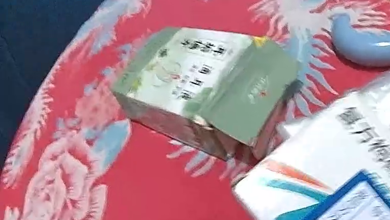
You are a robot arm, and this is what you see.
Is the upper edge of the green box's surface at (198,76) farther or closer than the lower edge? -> farther
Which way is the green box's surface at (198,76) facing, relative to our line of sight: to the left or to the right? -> to the left
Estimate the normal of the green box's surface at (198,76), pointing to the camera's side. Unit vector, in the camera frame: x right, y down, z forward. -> x=-0.39, y=-0.61, z=-0.69
